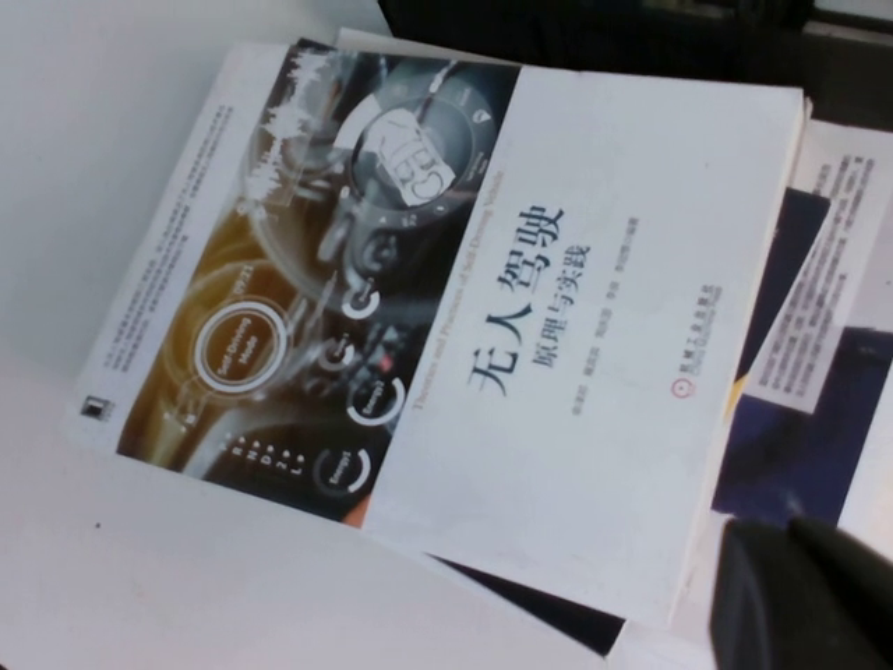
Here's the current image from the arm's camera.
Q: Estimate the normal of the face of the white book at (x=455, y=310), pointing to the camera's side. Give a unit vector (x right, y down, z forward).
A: x=-0.28, y=-0.37, z=-0.89
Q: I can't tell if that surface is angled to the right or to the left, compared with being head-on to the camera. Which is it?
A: left
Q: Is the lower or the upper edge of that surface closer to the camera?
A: lower
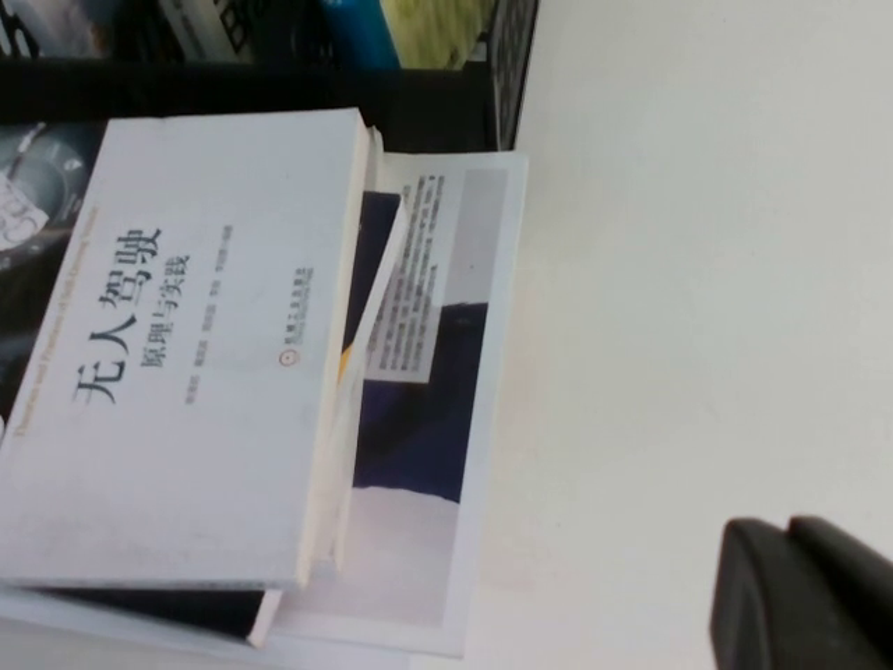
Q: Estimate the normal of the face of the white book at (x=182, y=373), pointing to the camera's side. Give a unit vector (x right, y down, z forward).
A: x=-0.11, y=-0.53, z=-0.84
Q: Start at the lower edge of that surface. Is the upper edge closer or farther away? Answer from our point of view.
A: farther away
